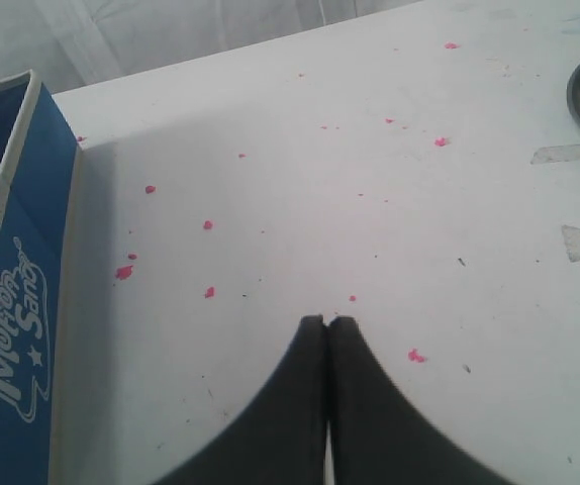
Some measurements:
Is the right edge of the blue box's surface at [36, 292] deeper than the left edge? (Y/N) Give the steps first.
Normal (right, down, forward): [0.93, -0.34, 0.11]
Result: Y
